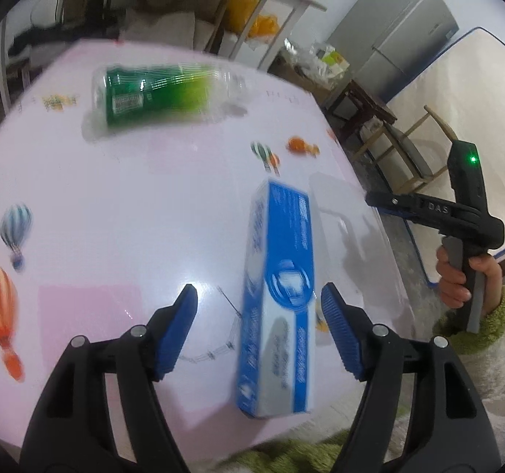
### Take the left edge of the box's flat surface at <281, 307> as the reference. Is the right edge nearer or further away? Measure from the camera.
further away

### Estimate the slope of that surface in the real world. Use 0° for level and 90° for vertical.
1°

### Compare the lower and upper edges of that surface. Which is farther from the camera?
upper

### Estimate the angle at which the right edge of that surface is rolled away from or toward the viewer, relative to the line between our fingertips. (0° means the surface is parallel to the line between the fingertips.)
away by 23°

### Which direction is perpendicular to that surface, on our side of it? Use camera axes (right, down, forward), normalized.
x=0.38, y=-0.44, z=-0.81

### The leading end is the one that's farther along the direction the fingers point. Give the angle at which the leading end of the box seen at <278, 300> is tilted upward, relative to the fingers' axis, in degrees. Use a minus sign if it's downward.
43

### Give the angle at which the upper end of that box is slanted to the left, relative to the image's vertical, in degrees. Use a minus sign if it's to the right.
-2

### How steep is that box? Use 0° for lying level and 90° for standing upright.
0°

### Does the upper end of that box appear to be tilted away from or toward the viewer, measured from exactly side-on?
away

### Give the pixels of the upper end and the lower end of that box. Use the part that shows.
<281, 181> and <271, 418>

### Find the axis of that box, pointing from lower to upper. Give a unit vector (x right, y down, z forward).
x=0.08, y=-0.86, z=0.51

